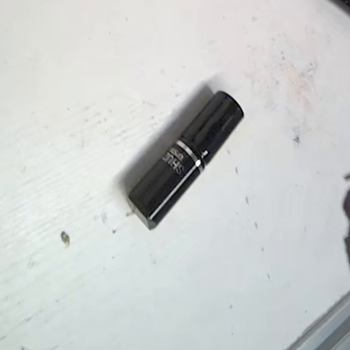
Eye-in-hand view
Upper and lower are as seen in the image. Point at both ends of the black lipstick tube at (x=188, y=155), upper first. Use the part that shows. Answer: (x=234, y=99) and (x=139, y=215)
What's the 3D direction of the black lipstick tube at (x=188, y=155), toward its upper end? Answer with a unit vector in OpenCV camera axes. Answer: x=0.67, y=-0.69, z=0.28
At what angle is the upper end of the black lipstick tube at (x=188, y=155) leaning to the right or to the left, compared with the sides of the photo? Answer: 40 deg to the right
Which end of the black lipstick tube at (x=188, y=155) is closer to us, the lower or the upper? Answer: the lower end
